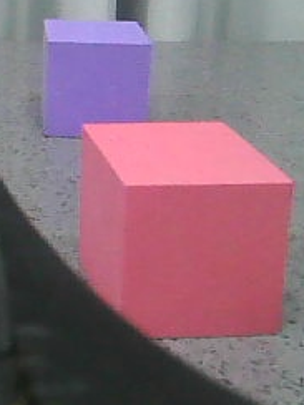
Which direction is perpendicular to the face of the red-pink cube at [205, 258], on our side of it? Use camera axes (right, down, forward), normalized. [0.28, 0.43, -0.86]
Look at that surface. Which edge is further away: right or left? right
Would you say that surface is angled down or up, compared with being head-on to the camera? down
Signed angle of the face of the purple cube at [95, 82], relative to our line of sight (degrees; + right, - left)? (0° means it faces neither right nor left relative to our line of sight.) 6
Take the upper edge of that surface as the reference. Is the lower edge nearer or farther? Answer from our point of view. farther
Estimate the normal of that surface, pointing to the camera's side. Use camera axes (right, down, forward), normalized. [0.16, 0.44, -0.89]
